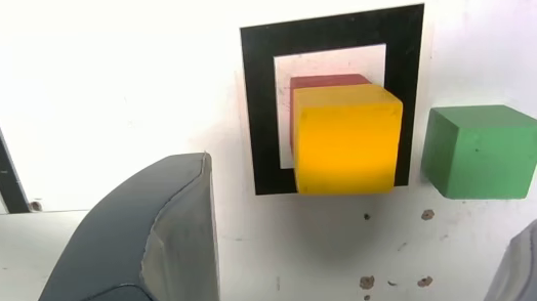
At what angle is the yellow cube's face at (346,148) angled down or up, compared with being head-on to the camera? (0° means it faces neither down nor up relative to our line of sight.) down by 20°
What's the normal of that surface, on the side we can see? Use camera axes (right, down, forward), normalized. [0.01, 0.34, -0.94]
